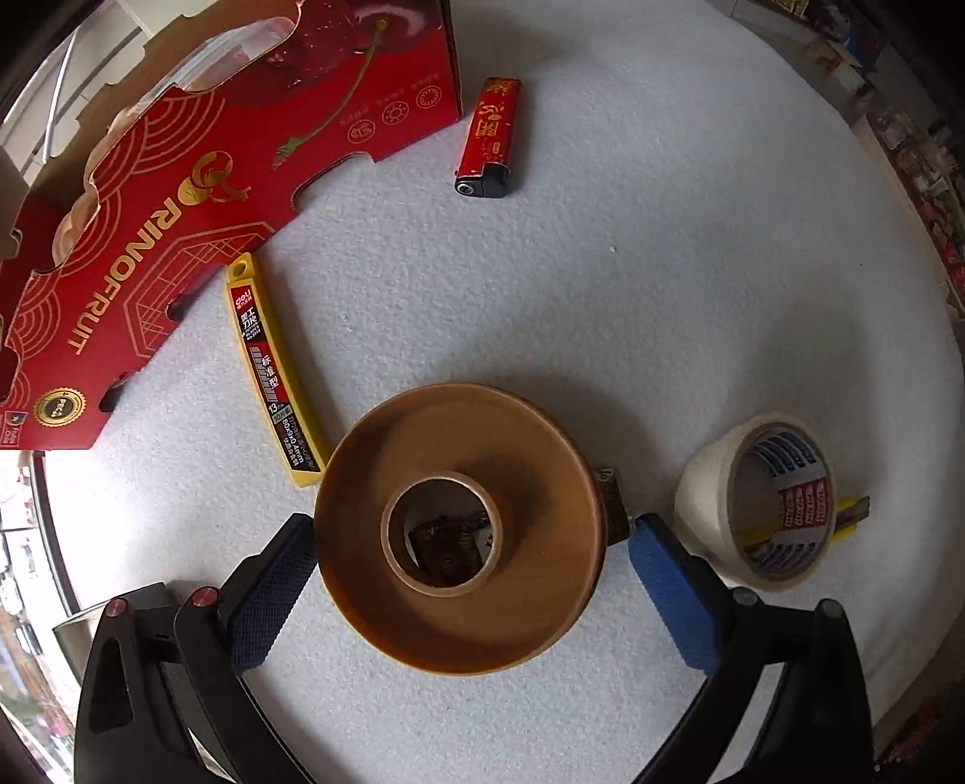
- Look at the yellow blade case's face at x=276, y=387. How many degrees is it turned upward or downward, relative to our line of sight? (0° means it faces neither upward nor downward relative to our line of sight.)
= Up by 10°
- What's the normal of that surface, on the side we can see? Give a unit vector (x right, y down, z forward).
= x=-0.05, y=-0.13, z=-0.99
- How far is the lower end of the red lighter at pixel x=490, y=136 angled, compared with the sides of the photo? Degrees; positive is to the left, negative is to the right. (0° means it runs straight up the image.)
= 13
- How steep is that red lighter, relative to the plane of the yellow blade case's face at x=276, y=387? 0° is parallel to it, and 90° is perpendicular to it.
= 0°
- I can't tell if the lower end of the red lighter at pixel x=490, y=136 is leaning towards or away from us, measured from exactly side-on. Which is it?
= Towards
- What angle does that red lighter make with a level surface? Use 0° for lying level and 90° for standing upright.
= 0°
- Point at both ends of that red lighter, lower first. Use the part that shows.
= x=476, y=198 and x=505, y=76
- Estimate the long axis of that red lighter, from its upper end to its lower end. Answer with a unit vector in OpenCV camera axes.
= x=-0.17, y=0.98, z=-0.12
